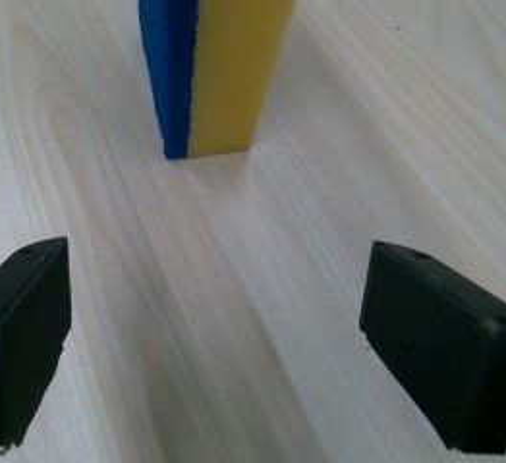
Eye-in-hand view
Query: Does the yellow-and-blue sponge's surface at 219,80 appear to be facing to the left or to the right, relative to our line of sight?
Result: right
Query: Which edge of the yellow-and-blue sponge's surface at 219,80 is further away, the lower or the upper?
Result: lower
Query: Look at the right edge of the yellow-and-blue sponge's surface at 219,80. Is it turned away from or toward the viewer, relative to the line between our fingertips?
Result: away
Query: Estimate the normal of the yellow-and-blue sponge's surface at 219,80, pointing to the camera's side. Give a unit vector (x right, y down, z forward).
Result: (0.21, 0.92, -0.33)
